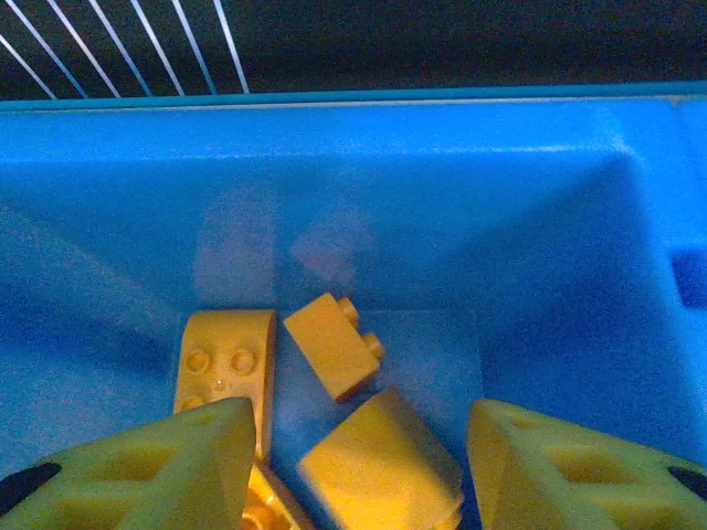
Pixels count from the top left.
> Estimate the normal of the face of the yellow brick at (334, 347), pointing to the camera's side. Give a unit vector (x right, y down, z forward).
[-0.04, -0.30, -0.95]
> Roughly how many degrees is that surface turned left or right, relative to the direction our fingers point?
2° left
